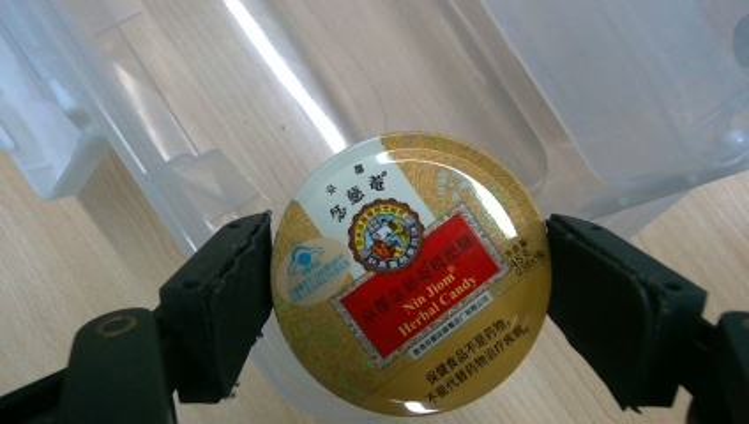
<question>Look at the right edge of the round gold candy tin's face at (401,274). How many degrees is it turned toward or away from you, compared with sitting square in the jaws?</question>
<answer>Away by 1 degree.</answer>
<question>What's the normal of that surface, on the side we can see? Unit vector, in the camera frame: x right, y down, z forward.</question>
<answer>[0.03, -0.01, -1.00]</answer>
